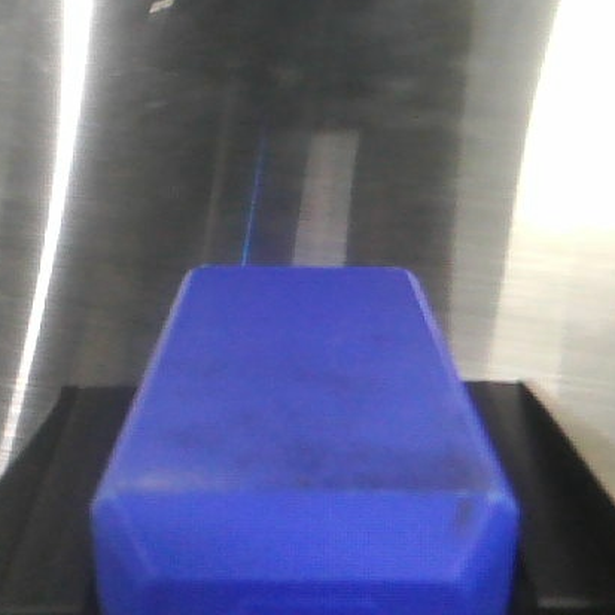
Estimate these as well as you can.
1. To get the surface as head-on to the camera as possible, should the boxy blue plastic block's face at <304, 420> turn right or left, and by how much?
Turn it right by 3°.
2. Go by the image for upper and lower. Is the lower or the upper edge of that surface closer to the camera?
Lower.
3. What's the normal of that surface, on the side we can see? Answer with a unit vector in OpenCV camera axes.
[-0.03, -0.91, -0.41]
